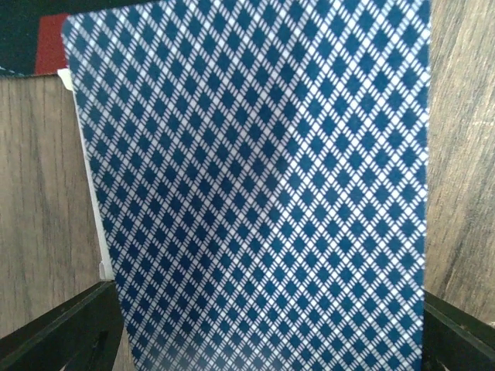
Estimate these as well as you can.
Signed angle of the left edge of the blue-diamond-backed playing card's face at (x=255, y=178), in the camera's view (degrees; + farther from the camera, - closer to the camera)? 7
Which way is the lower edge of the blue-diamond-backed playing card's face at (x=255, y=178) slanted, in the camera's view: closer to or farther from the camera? Farther from the camera.
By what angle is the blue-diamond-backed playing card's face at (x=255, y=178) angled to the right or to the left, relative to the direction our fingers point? 8 degrees to the left.
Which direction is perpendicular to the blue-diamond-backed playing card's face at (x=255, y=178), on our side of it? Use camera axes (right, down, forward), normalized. [-0.15, 0.23, -0.96]
